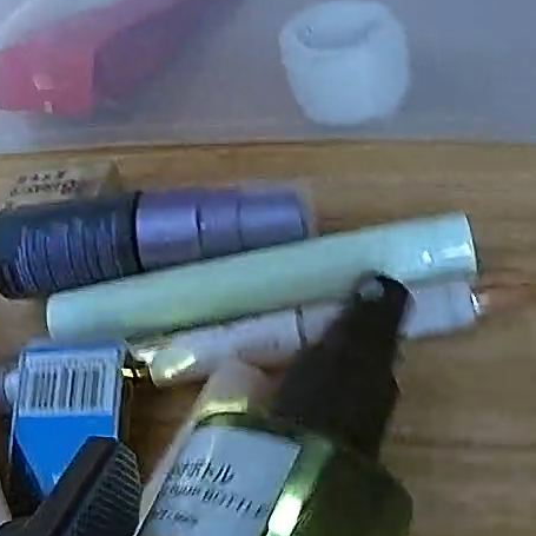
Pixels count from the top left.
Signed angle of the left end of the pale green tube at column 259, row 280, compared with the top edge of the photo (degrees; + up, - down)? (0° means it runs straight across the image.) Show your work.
Ends: left column 47, row 325; right column 472, row 236
Result: -12
